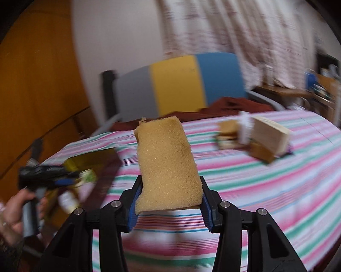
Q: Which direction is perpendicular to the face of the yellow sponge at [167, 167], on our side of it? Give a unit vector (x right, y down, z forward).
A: (-0.07, -0.66, -0.74)
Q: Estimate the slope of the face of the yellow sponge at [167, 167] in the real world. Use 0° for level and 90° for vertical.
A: 23 degrees
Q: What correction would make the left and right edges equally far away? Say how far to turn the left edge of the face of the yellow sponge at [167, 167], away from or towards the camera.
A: turn it towards the camera by 6 degrees
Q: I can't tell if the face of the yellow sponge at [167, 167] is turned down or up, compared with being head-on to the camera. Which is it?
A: up
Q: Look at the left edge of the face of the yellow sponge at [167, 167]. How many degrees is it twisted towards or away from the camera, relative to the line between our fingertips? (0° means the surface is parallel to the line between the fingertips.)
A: away from the camera by 4 degrees
